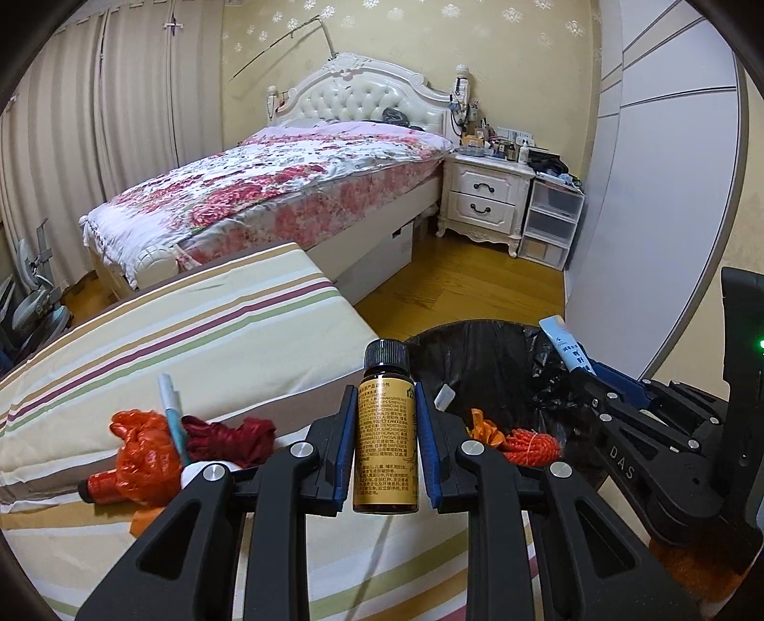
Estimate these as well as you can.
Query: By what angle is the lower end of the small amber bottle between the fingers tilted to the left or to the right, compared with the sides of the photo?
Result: to the left by 1°
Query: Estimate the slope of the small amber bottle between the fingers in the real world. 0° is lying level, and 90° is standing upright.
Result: 12°
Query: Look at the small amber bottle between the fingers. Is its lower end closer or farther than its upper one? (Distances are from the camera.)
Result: closer
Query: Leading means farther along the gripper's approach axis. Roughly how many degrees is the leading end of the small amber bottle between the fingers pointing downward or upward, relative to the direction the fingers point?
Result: upward by 38°
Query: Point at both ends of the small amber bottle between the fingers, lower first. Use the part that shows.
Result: [385, 514] and [387, 339]
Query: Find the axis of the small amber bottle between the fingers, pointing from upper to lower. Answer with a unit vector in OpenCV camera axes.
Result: (-0.02, 0.79, -0.62)
